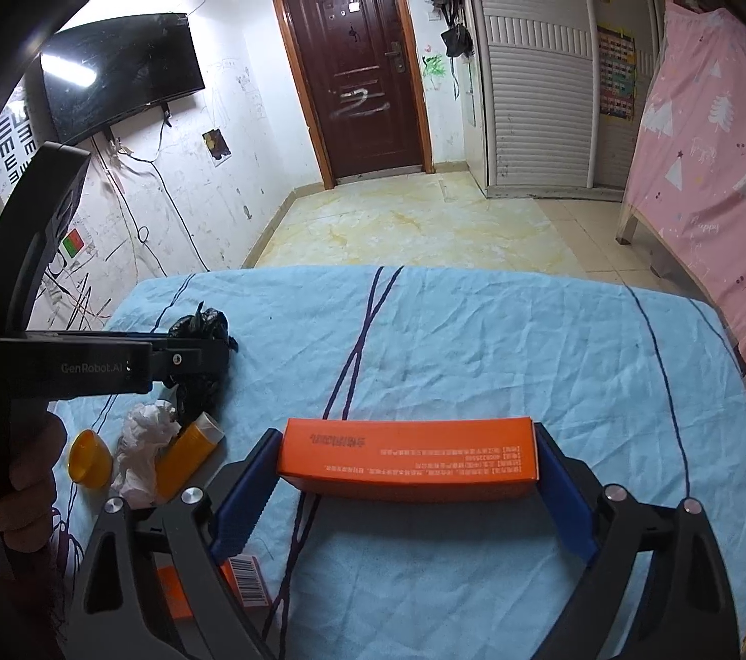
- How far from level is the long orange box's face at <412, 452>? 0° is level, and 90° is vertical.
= 0°.
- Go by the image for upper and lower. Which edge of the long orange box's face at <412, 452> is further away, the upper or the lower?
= The upper edge.
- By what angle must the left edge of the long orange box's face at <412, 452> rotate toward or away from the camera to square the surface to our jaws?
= Turn it 9° toward the camera.
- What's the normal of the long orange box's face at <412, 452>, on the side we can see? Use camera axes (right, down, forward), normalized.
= x=-0.22, y=-0.65, z=-0.73
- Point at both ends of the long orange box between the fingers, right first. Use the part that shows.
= <537, 454> and <279, 457>
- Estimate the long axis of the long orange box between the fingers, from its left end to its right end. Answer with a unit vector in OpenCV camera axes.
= x=0.97, y=-0.07, z=-0.23
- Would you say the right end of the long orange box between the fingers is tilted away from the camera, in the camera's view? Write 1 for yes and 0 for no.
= 0
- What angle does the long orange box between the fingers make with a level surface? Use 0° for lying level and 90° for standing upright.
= 1°.
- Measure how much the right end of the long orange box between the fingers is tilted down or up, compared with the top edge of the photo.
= 1° up.
